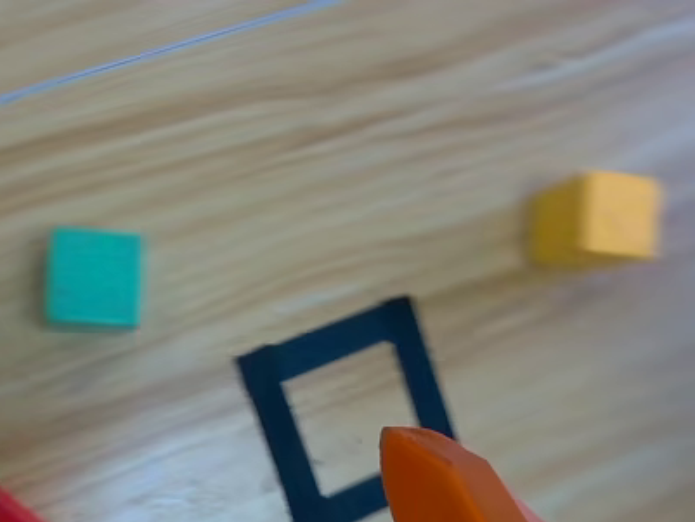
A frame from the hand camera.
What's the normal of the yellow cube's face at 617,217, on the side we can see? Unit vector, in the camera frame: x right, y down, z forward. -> (0.43, -0.19, -0.88)
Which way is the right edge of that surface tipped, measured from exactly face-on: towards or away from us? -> Away from us.
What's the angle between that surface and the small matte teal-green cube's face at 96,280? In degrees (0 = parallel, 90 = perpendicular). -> 1 deg.
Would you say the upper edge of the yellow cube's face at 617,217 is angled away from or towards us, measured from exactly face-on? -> Away from us.
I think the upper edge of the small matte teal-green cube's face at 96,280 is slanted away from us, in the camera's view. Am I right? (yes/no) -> Yes.
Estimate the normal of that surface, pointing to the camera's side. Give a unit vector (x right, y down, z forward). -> (0.42, -0.20, -0.89)
